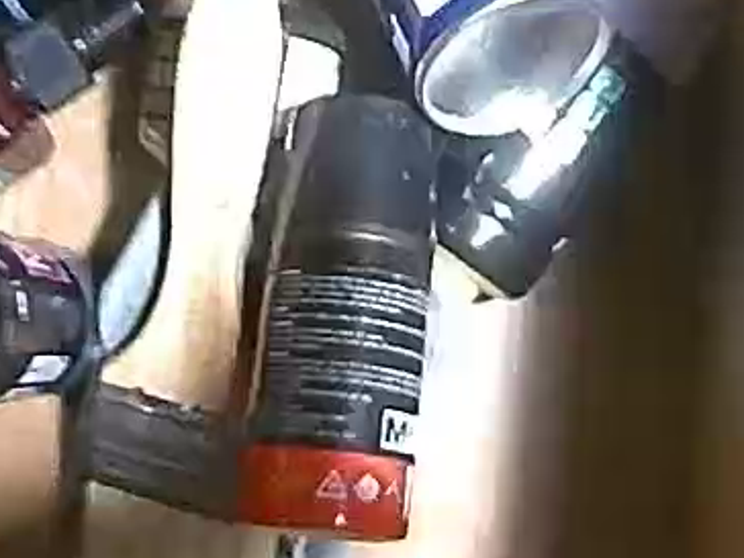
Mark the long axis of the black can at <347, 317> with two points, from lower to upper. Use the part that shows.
<322, 536> and <371, 96>
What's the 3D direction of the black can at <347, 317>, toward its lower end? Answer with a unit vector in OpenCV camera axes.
(-0.09, 0.96, -0.28)
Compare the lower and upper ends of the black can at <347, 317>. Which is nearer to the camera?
the lower end
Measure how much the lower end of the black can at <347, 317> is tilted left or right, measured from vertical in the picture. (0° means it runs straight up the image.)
6 degrees left
